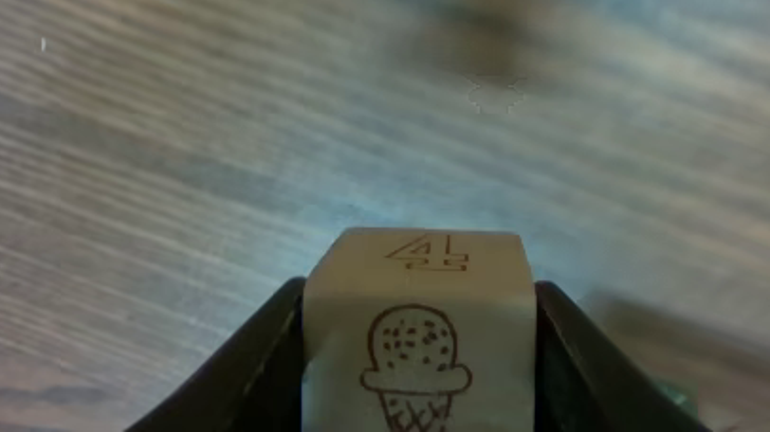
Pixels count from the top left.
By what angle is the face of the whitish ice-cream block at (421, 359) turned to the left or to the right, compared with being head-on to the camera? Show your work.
Normal (right, down, forward): x=-0.11, y=0.28, z=-0.95
Result: 3 deg left
